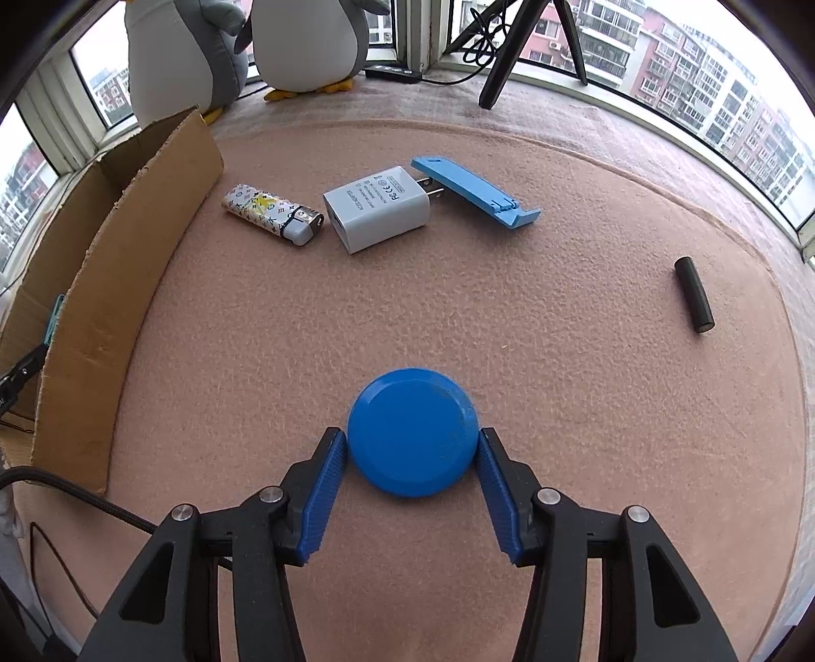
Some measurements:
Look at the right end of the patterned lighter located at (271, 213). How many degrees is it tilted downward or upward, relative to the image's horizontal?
Downward by 24 deg.

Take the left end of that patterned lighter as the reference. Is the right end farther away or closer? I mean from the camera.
Closer.

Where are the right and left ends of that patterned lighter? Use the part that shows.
(317, 234) and (225, 193)

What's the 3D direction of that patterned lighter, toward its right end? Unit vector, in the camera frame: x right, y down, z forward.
x=0.84, y=0.50, z=-0.21

